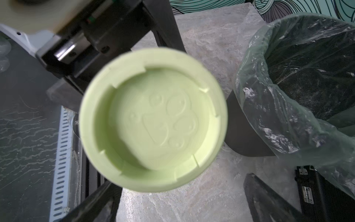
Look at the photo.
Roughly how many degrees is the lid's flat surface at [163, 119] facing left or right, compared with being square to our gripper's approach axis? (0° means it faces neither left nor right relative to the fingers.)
7 degrees right
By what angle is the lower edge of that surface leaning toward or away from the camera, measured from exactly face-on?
16 degrees away from the camera
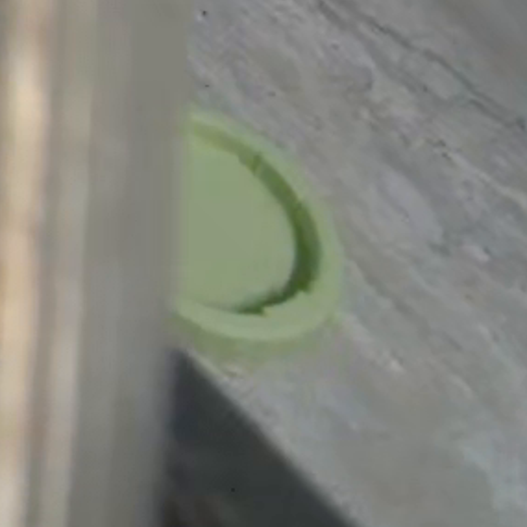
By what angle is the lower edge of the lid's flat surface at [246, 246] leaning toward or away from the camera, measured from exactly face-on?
32 degrees toward the camera
